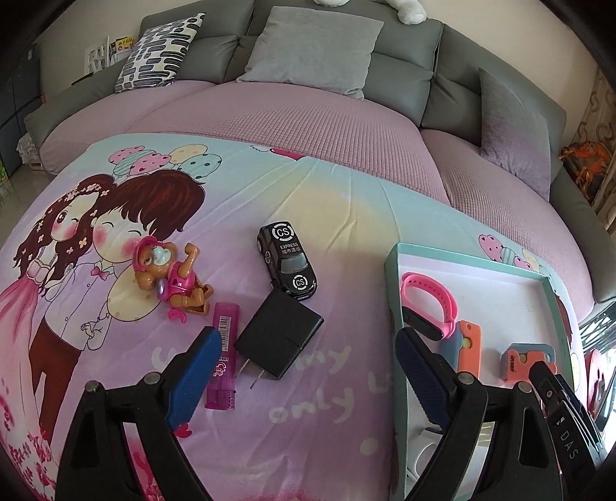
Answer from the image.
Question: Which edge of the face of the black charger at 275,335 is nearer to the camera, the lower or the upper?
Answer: the lower edge

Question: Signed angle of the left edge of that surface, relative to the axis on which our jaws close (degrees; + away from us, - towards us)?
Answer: -2

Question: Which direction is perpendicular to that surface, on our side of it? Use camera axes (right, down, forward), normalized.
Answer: x=0.06, y=-0.54, z=-0.84

